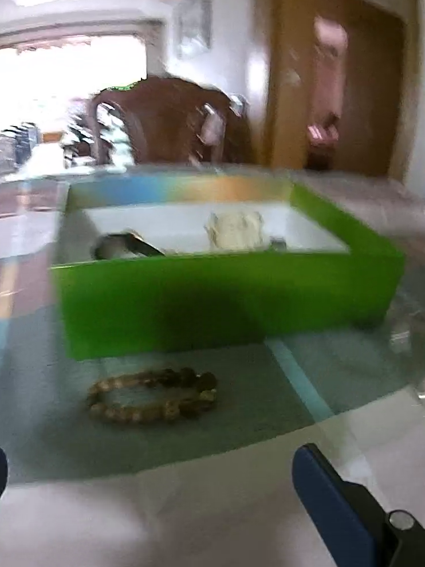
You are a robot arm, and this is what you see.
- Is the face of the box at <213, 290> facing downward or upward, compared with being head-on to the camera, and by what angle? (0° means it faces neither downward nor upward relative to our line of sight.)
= 35 degrees down
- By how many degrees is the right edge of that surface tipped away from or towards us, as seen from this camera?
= 22 degrees away
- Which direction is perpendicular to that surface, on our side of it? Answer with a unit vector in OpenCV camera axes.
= [0.32, 0.53, -0.79]
